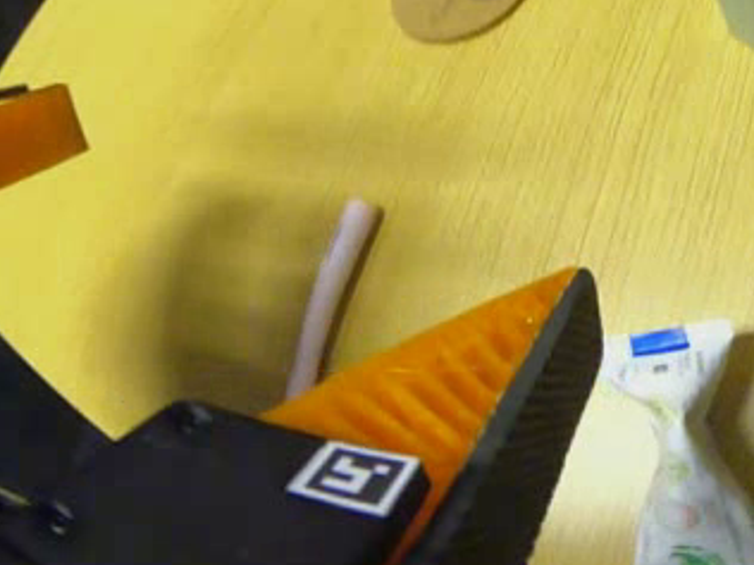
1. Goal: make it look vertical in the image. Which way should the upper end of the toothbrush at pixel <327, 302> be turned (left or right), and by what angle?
Turn it left by 19 degrees.
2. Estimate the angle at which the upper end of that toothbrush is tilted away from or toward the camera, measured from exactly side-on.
0 degrees.
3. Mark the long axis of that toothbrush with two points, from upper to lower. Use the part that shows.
<365, 200> and <296, 403>
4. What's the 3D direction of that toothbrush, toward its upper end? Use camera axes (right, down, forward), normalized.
x=0.34, y=-0.94, z=0.05
